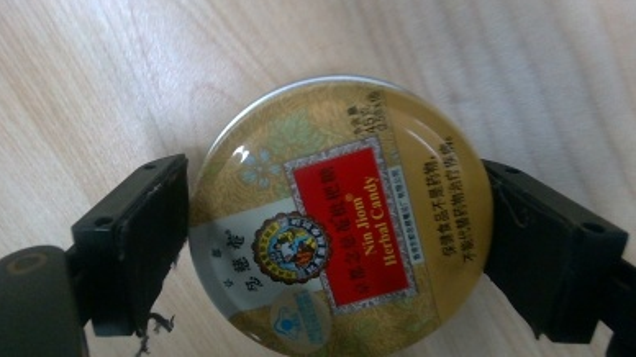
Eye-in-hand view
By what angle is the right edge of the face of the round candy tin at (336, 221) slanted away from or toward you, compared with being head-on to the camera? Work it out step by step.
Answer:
Normal (right, down, forward): (0.06, 0.29, -0.96)
Result: 6° away.
